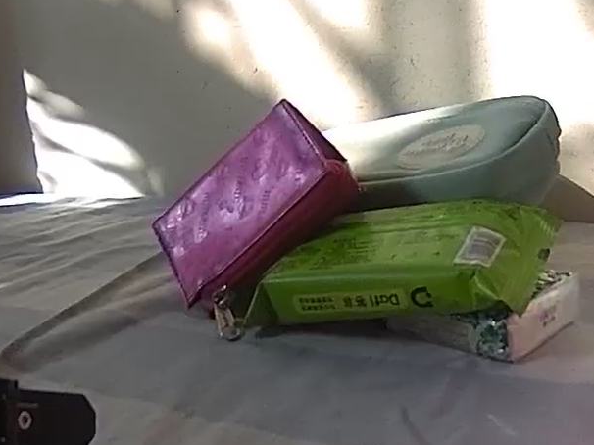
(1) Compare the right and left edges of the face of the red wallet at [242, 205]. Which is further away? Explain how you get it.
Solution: Normal (right, down, forward): x=-0.55, y=-0.37, z=-0.75
Result: the left edge
